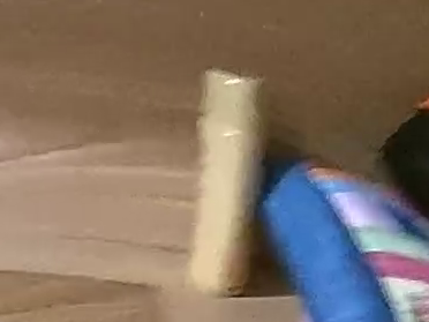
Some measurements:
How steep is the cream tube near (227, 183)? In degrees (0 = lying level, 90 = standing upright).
88 degrees
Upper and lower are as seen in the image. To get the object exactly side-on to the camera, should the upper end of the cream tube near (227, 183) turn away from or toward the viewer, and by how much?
Turn it away from the viewer by 15 degrees
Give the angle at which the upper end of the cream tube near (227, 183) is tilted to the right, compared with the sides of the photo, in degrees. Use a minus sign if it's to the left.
4
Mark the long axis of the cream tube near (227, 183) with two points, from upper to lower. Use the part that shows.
(232, 71) and (216, 296)
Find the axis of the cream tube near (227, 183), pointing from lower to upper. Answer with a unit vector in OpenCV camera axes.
x=0.11, y=-0.97, z=-0.23
